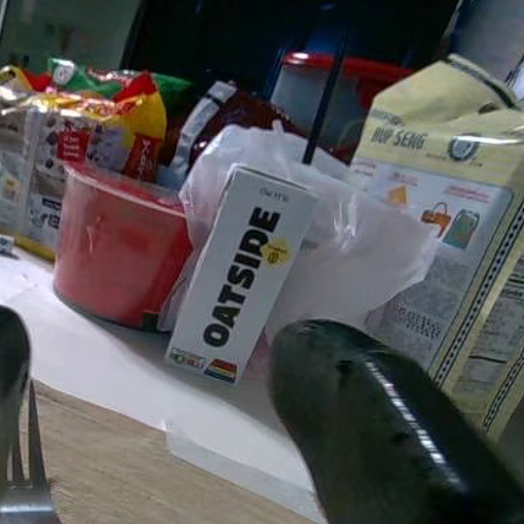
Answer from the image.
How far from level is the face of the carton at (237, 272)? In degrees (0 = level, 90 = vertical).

86°

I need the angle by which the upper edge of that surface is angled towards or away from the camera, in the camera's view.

towards the camera by 16°

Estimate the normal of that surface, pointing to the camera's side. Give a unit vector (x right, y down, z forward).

(0.06, 0.25, -0.97)

